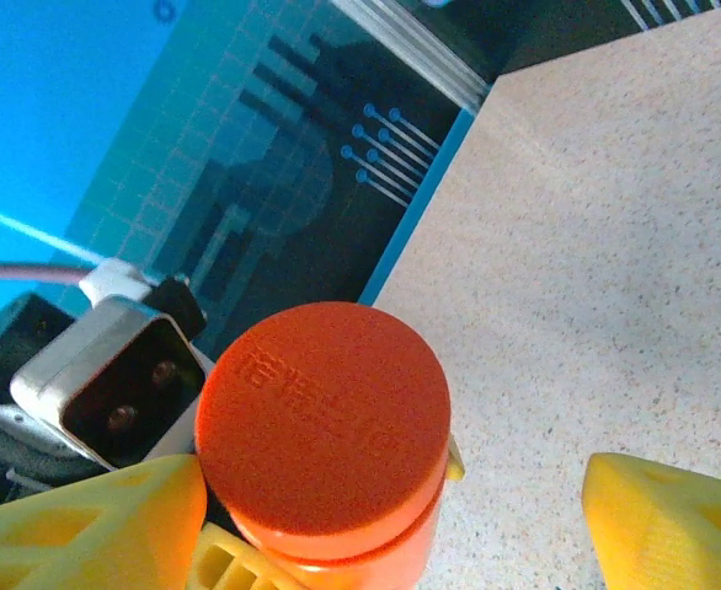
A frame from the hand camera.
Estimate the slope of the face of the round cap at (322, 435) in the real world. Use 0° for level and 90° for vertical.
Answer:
51°.
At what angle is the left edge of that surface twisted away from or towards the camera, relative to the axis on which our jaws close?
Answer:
0°.
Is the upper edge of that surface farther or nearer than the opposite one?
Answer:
Farther.
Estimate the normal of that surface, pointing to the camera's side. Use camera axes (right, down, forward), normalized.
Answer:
[-0.06, -0.62, -0.78]
